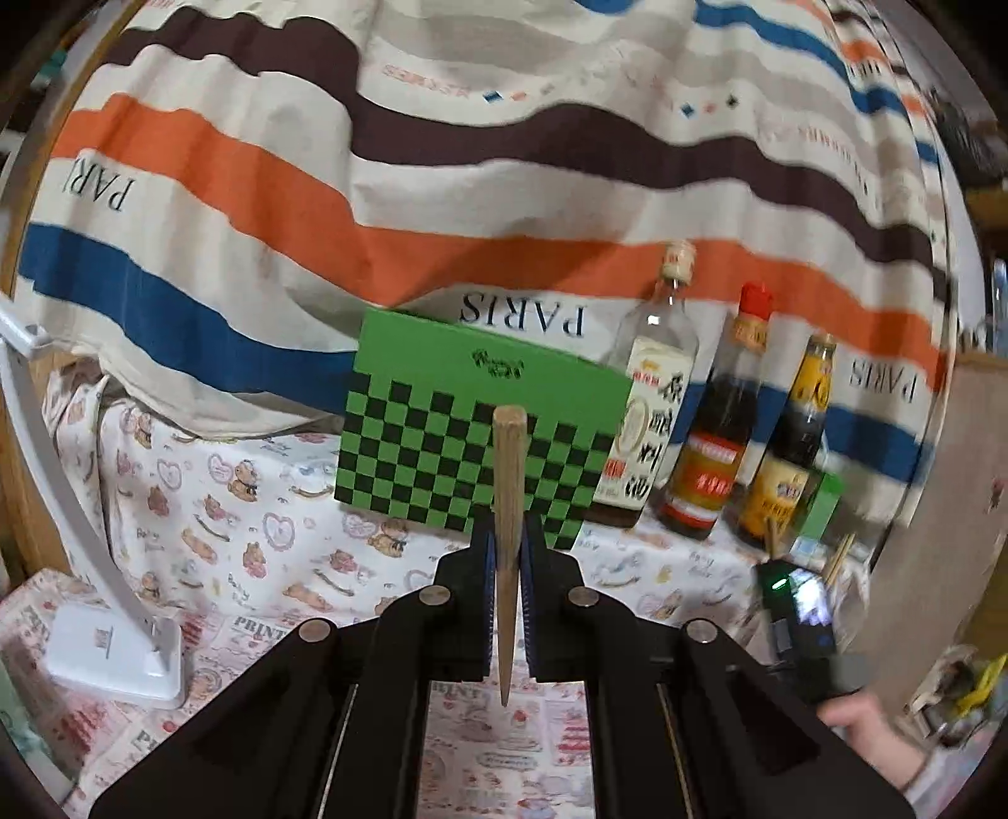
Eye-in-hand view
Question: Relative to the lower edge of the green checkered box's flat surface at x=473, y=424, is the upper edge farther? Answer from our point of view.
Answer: no

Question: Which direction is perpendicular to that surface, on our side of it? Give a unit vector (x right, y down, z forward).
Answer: (0.07, 0.24, -0.97)

